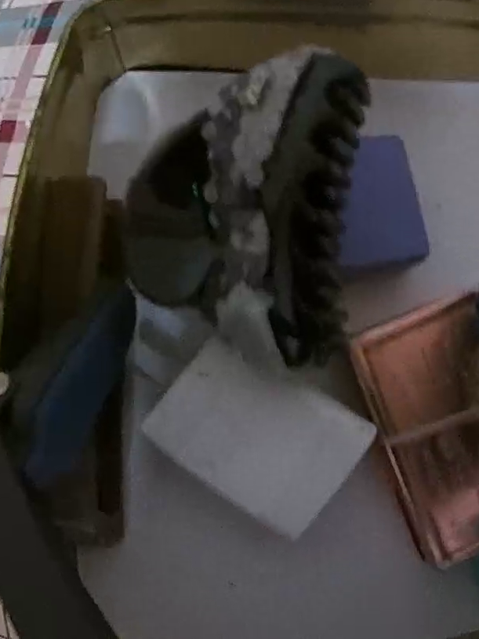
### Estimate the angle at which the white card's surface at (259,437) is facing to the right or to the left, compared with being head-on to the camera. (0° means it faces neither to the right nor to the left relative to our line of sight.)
0 degrees.

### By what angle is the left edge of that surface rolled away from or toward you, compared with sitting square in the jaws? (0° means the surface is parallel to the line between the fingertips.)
4 degrees toward.

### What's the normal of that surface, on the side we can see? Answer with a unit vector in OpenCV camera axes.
x=-0.04, y=-0.10, z=-0.99

